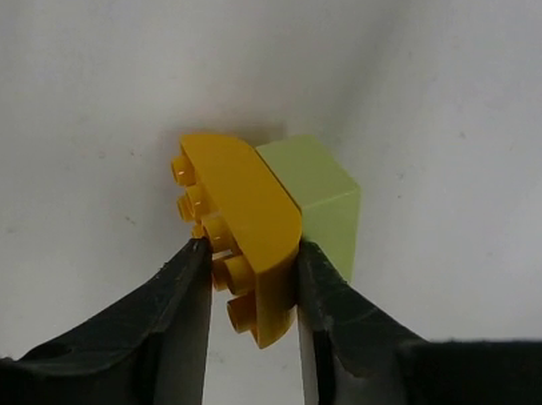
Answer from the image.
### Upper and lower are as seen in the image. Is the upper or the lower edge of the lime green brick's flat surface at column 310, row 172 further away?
The upper edge

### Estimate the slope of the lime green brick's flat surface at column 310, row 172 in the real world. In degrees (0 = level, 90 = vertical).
85°

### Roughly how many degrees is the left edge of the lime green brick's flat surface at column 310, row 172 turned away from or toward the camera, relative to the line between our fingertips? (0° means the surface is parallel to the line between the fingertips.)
0°

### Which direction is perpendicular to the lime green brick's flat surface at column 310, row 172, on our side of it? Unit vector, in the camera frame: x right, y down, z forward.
[-0.01, -0.77, -0.64]

